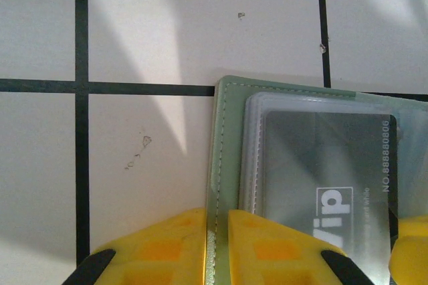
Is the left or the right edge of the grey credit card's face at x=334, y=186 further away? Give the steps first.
Normal (right, down, forward): x=0.28, y=0.00, z=-0.96
Result: right
